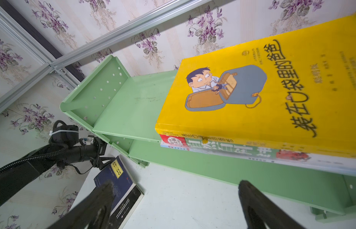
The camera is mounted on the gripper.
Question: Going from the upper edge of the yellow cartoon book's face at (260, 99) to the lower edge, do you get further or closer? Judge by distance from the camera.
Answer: Closer

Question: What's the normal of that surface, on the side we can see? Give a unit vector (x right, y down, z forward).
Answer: (-0.37, -0.56, -0.74)

